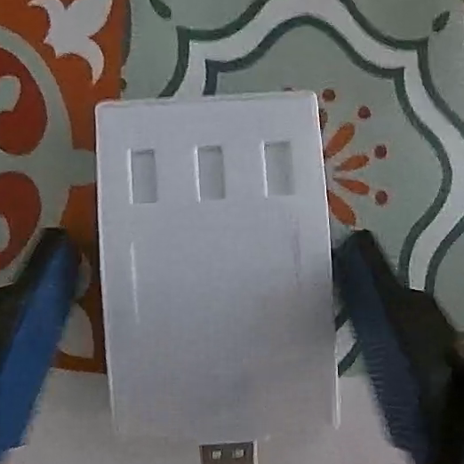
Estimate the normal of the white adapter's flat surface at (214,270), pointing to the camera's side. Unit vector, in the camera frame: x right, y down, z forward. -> x=0.06, y=-0.01, z=-1.00
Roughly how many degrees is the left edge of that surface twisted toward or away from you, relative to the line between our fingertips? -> 0°.
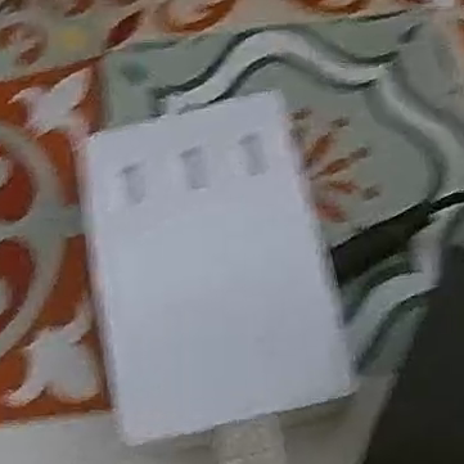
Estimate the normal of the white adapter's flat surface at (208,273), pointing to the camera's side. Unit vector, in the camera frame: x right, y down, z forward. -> x=-0.12, y=-0.45, z=-0.89
